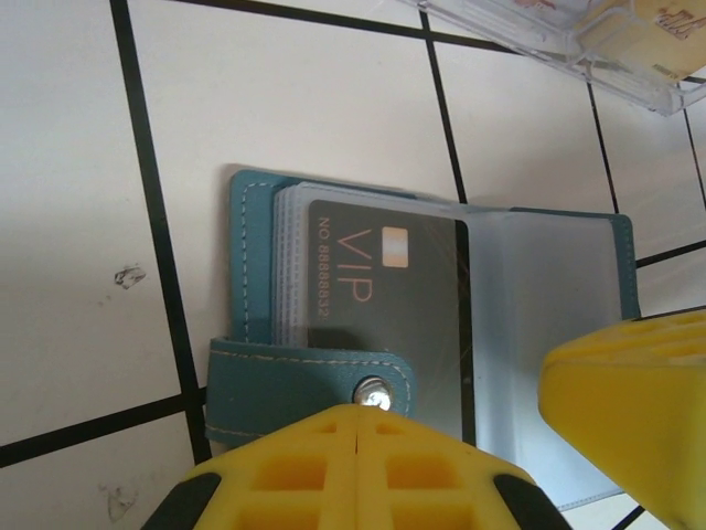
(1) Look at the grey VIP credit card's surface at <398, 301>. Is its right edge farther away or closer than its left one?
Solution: farther away
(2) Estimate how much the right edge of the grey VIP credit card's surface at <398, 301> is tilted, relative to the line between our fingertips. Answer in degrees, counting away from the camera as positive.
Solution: 29
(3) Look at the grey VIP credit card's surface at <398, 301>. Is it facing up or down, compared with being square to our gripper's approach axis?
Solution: up
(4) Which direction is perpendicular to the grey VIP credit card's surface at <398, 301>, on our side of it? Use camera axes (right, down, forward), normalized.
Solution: (0.48, -0.13, -0.87)
